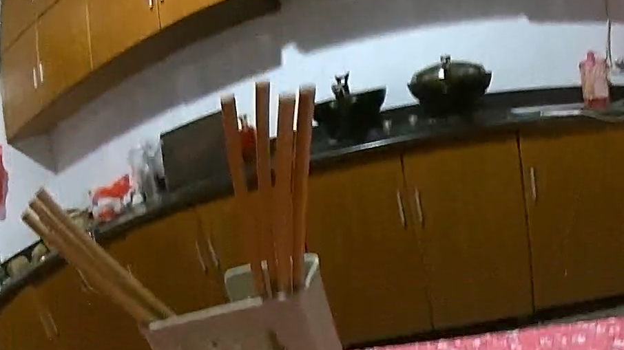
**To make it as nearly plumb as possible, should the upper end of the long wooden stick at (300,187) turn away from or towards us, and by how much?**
Turn it 26 degrees away from us

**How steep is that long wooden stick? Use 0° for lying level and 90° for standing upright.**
61 degrees

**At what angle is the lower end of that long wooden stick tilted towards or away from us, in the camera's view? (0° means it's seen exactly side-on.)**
34 degrees away

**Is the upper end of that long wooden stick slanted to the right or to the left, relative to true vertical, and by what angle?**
14 degrees right

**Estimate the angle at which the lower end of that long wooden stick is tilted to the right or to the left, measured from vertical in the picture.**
3 degrees left

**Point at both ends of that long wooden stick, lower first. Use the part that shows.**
(299,289) and (308,85)

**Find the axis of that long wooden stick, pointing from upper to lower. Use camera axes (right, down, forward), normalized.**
[-0.04, 0.86, 0.51]

